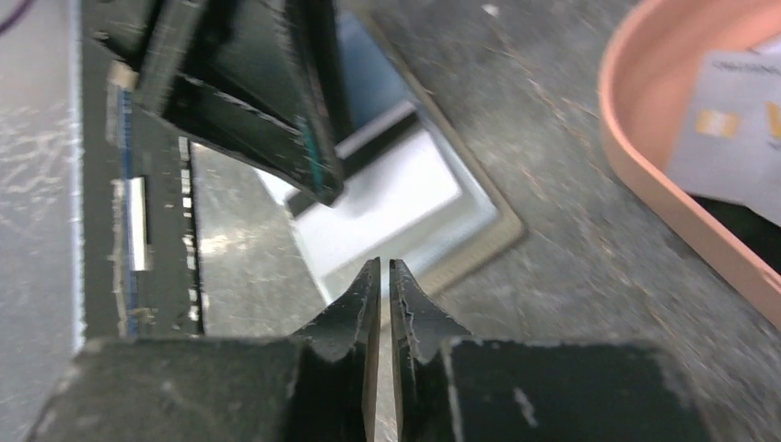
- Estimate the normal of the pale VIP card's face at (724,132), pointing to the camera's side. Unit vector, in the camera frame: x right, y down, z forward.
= x=-0.42, y=-0.18, z=-0.89
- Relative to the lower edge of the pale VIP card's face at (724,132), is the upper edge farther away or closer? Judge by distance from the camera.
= farther away
